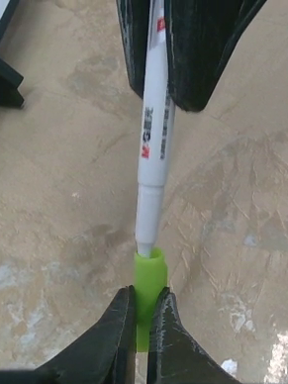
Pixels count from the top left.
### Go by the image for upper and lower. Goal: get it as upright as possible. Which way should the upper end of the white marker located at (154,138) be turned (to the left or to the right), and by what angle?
Turn it left by 1°.

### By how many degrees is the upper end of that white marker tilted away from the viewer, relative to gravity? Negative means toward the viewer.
38

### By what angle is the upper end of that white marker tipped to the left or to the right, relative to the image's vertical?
Right by 3°.

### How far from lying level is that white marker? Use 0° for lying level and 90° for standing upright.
52°.

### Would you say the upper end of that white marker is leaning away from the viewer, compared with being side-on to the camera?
Nope.

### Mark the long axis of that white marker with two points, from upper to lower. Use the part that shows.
(162,0) and (147,256)

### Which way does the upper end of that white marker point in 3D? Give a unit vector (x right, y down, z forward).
[0.05, -0.96, -0.29]

